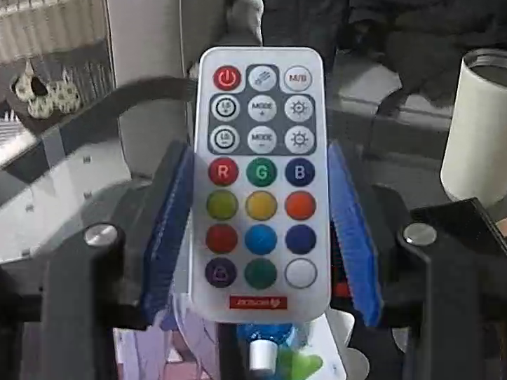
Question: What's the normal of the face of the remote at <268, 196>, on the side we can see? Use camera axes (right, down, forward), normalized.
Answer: [-0.02, -0.10, -0.99]

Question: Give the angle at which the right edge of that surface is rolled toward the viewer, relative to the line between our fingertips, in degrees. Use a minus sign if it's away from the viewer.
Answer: 1

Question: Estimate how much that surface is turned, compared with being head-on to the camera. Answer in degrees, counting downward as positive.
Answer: -5

